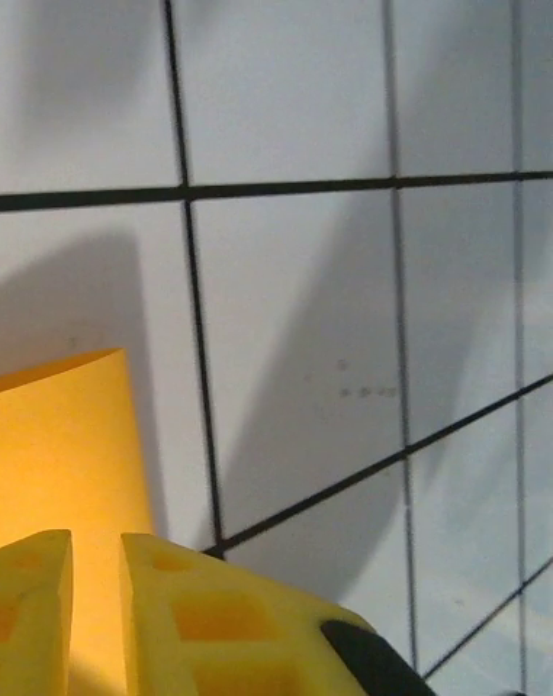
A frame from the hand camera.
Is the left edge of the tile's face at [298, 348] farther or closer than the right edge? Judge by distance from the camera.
closer

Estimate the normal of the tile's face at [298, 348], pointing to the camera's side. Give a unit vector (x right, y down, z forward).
[0.78, 0.06, -0.63]

